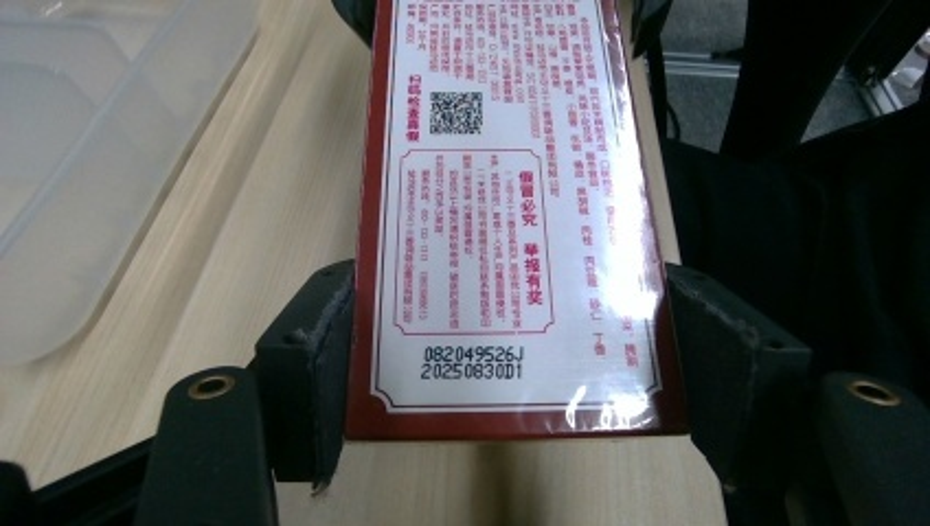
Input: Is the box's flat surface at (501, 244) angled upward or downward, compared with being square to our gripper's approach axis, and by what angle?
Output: upward by 39 degrees
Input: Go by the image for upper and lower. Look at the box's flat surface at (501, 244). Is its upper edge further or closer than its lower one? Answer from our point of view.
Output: further
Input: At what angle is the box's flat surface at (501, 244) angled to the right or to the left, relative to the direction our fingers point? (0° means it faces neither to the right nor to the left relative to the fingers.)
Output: to the right by 3 degrees
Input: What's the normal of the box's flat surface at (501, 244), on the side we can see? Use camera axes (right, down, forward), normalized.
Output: x=0.04, y=-0.37, z=-0.93
